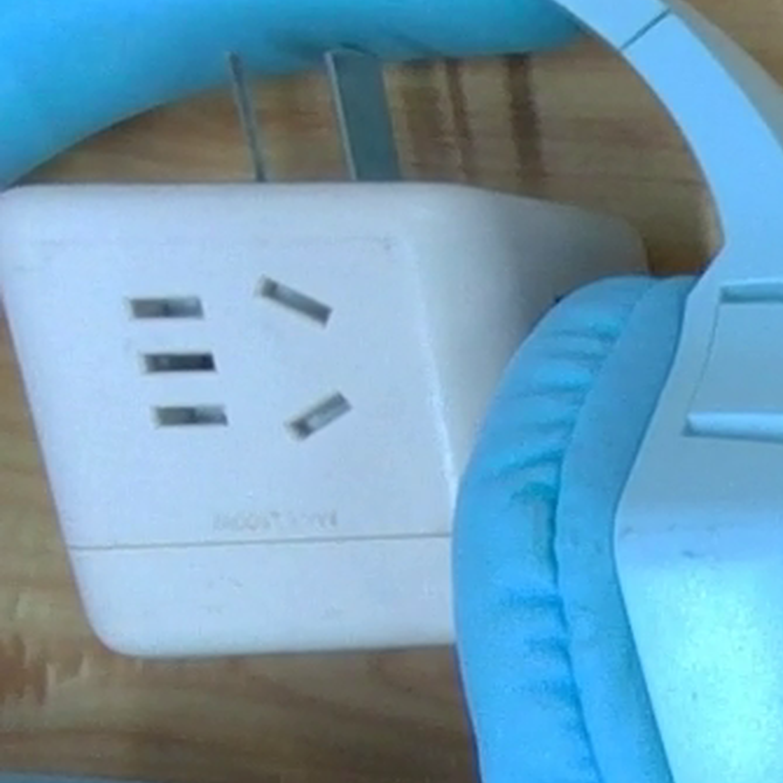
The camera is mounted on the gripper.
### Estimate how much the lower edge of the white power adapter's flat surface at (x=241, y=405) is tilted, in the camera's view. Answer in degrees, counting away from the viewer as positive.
4

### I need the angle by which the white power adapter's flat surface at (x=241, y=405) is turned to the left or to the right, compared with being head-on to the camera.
31° to the left

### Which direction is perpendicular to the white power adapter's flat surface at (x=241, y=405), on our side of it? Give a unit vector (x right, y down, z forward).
[-0.47, 0.04, -0.88]

